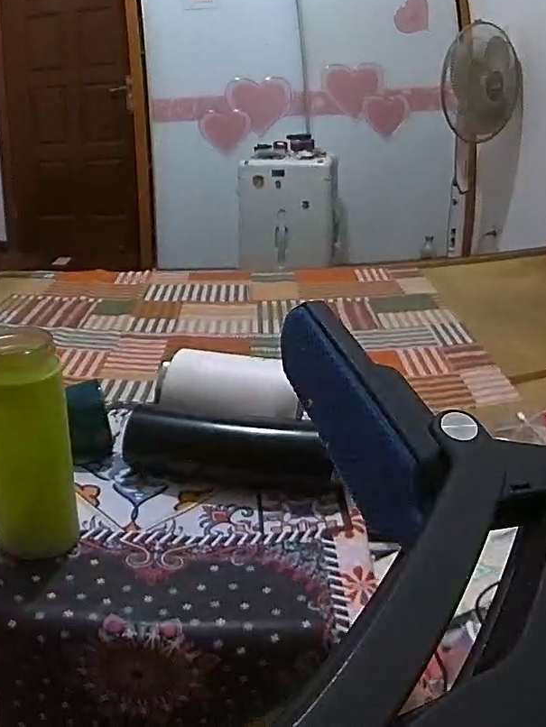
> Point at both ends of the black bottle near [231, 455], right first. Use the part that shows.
[343, 463] and [120, 438]
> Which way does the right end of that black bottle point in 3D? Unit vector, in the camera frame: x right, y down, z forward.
(0.99, 0.08, -0.11)
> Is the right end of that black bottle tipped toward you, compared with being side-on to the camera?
Yes.
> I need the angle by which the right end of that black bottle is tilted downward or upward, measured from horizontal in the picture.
Down by 6°.
